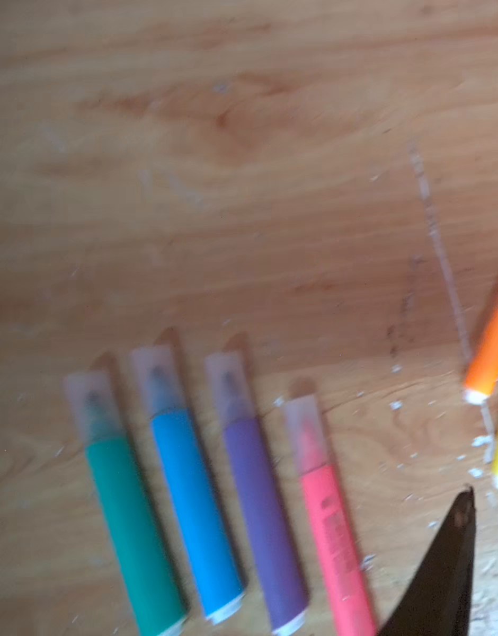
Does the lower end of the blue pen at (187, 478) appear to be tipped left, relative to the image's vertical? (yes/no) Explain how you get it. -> Ends: lower (227, 618); upper (149, 346)
Result: no
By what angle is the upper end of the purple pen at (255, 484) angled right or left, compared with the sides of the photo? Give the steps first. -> Ends: upper (220, 352); lower (295, 630)
Result: left by 15 degrees
